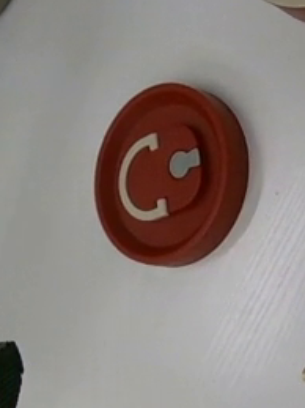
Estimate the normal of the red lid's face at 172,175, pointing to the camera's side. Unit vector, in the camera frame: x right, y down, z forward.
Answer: [-0.68, -0.16, -0.72]
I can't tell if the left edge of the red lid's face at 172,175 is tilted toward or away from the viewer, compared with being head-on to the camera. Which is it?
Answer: Away
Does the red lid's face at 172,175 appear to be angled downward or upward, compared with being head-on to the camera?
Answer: Up
